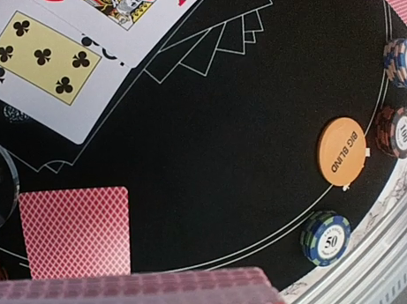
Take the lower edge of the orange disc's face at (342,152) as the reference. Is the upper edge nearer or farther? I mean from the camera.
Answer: Nearer
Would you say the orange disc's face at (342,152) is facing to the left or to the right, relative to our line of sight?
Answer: Right
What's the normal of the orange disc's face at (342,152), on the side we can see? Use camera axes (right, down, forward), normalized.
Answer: [0.31, 0.13, -0.94]
